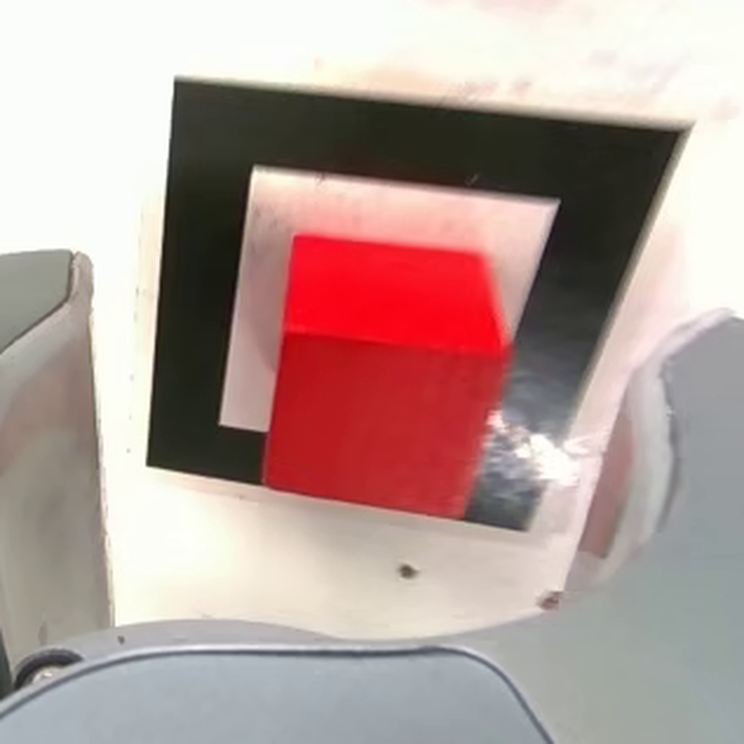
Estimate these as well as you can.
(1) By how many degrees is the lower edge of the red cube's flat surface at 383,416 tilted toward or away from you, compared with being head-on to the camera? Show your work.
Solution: Normal (right, down, forward): (0.06, 0.57, -0.82)
Result: 37° away from me
